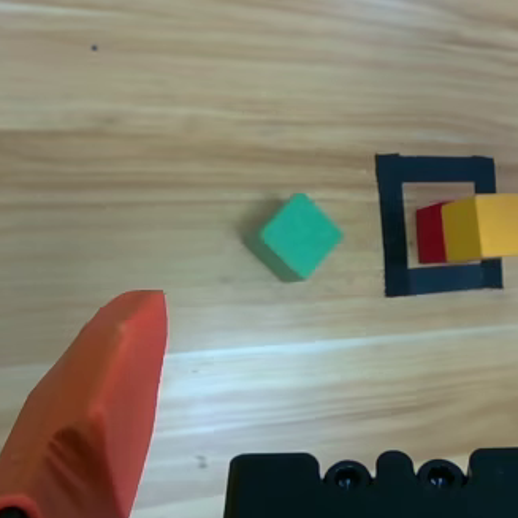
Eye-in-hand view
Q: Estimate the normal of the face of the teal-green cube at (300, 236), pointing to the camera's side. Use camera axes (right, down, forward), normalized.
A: (0.25, -0.09, -0.96)
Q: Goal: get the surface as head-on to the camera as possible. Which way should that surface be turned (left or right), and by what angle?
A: Turn it left by 19 degrees
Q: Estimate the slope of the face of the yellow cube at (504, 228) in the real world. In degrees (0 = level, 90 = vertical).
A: 1 degree
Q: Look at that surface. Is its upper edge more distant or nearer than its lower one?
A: More distant
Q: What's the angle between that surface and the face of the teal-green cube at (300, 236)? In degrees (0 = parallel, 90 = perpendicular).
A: 1 degree
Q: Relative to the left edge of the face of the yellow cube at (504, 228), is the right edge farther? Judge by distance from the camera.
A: Yes
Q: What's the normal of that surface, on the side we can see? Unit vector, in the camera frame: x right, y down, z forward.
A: (0.24, -0.11, -0.96)
